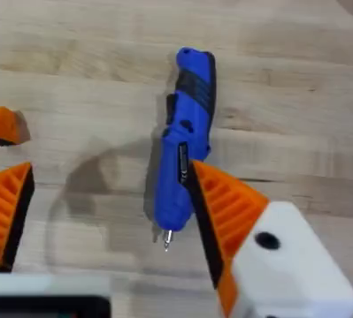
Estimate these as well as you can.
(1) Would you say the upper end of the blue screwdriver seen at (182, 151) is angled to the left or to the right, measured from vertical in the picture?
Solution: to the right
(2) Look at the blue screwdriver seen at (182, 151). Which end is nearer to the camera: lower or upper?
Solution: the lower end
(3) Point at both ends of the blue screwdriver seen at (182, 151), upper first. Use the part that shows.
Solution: (201, 49) and (163, 249)
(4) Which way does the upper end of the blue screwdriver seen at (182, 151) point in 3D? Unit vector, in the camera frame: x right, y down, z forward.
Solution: x=0.18, y=-0.98, z=0.12
